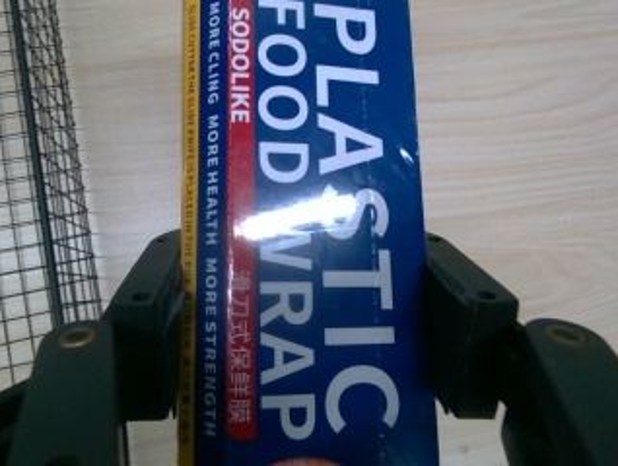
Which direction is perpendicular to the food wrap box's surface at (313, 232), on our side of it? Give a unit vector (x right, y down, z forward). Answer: (0.27, -0.18, -0.95)
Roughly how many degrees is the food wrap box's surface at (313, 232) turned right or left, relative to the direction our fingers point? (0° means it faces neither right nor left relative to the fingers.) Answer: right by 10°
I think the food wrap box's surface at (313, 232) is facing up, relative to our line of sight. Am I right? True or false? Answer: true
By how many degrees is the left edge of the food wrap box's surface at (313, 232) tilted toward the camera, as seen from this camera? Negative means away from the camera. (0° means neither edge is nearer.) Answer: 16
